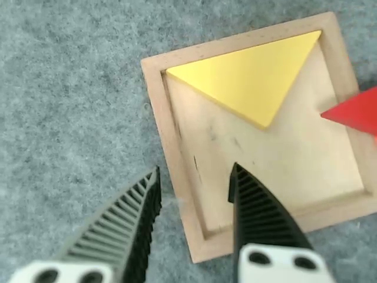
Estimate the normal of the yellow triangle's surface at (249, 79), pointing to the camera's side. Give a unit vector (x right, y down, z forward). (0.01, -0.09, -1.00)
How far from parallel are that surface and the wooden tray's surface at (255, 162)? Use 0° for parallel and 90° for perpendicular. 1°
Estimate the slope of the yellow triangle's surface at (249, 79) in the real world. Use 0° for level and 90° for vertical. 1°
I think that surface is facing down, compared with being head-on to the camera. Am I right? No
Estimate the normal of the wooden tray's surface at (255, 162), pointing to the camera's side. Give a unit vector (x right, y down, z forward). (0.02, -0.09, -1.00)
